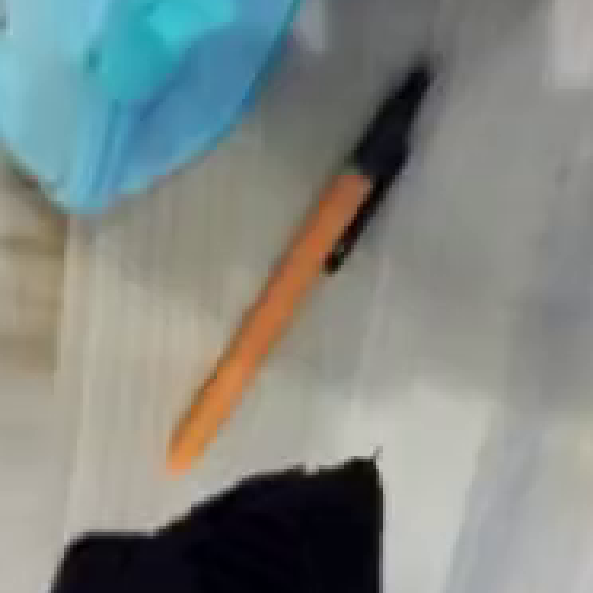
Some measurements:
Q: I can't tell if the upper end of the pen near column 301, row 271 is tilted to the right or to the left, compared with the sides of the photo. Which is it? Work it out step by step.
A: Ends: upper column 436, row 69; lower column 168, row 469
Result: to the right
